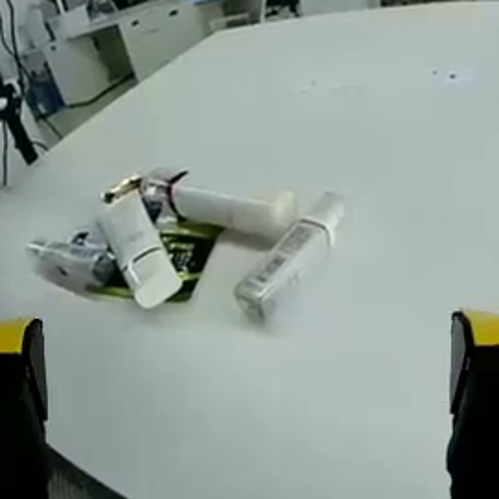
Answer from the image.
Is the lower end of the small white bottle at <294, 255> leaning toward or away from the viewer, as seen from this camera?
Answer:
Toward
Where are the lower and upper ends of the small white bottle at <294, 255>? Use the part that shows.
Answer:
<244, 311> and <341, 197>
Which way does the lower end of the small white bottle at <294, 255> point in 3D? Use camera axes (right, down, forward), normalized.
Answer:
[-0.62, 0.64, -0.46]
